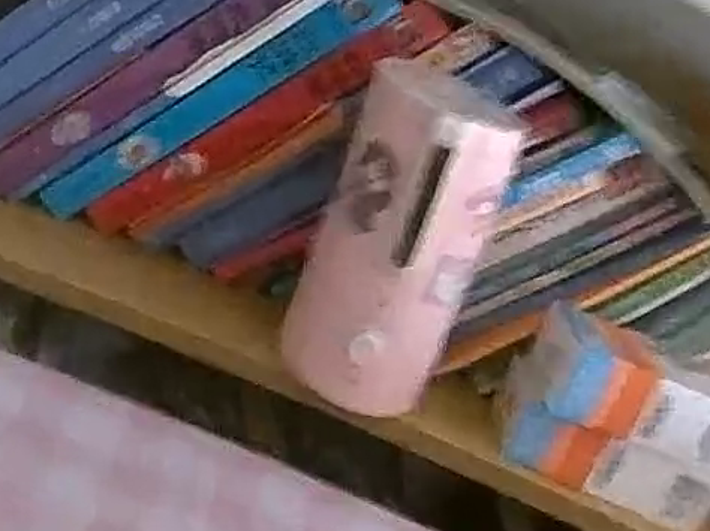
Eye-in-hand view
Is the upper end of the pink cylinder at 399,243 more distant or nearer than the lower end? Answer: Nearer
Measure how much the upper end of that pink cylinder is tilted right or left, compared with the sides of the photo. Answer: 19 degrees right
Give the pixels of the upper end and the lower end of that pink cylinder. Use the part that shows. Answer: 451,75 and 337,407
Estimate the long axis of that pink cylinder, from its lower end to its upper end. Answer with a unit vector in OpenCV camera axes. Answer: [0.34, -0.87, -0.36]
